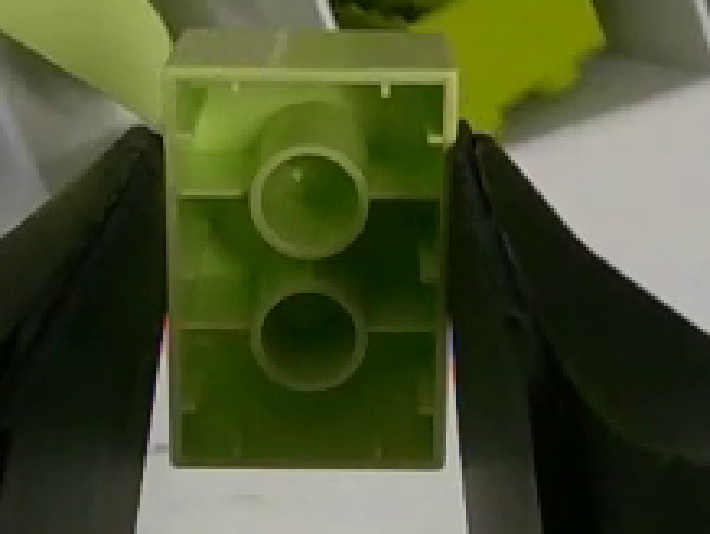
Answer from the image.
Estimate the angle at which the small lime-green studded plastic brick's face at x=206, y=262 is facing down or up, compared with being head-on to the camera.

down by 21°

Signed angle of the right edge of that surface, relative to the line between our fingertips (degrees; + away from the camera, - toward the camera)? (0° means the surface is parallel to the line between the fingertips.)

4

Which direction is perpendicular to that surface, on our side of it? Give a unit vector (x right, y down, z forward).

[0.05, 0.37, -0.93]

